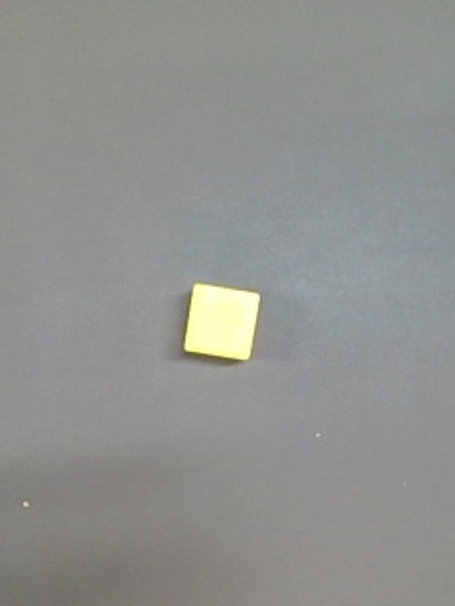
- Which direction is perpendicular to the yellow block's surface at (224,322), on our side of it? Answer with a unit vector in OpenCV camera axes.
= x=0.01, y=-0.05, z=-1.00
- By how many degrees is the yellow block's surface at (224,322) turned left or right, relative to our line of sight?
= 0°
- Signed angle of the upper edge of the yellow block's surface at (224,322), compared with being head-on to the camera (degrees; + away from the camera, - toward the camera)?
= 2
